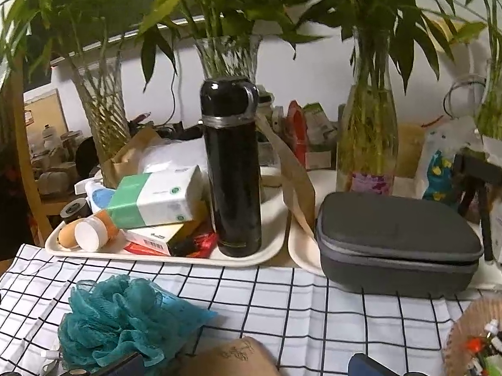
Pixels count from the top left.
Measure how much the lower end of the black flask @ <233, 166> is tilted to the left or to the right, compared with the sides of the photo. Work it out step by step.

Ends: lower <240, 257>; upper <226, 77>
Result: 4° right.

